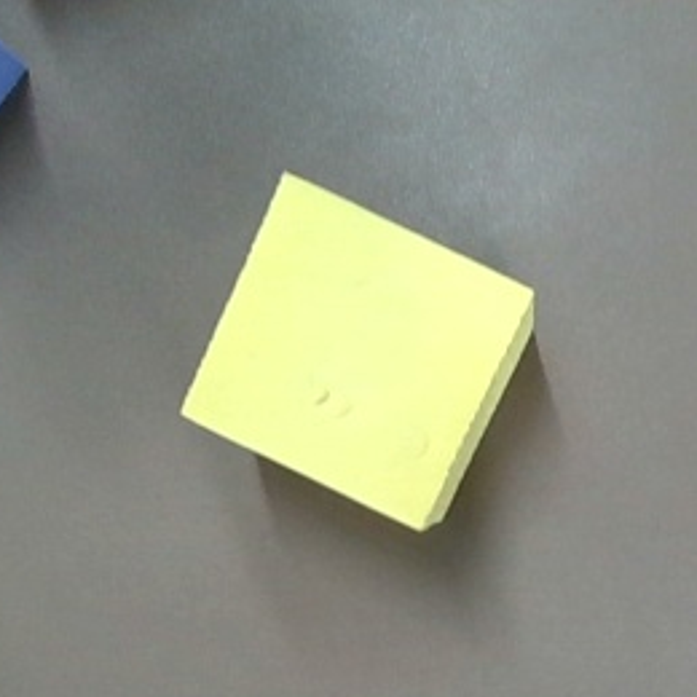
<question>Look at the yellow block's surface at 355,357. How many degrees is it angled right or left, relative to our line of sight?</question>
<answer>10° left.</answer>
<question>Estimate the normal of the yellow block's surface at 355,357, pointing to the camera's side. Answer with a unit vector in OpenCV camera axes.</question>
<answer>(-0.17, -0.09, -0.98)</answer>
